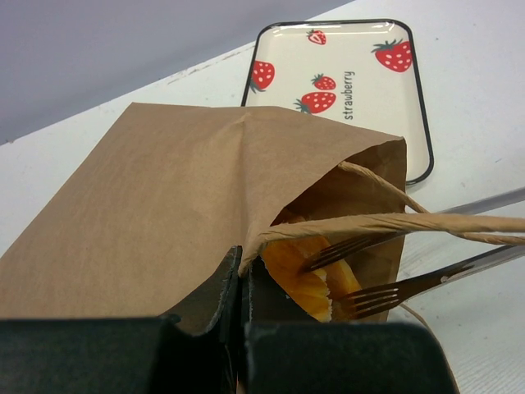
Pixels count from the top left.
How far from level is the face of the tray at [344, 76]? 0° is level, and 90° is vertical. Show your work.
Normal (right, down, forward): x=-0.12, y=-0.51, z=-0.85
Up: x=-0.13, y=-0.51, z=-0.85
Result: 0°.
